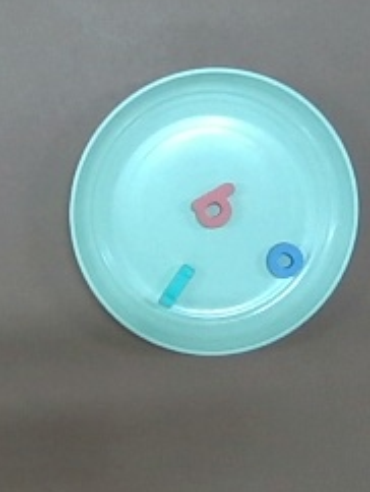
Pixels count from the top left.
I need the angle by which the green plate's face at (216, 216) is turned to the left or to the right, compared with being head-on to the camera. 8° right
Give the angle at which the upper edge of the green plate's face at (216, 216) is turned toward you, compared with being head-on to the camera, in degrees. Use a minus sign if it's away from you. 5
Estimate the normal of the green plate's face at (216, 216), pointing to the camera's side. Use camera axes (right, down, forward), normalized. x=0.11, y=0.12, z=-0.99
